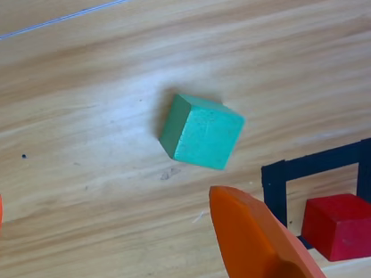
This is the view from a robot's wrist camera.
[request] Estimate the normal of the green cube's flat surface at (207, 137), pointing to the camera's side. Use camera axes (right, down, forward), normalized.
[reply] [0.28, 0.32, -0.91]
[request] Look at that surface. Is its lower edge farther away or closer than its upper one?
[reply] Farther away
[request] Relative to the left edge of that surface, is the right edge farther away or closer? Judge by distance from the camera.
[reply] Farther away
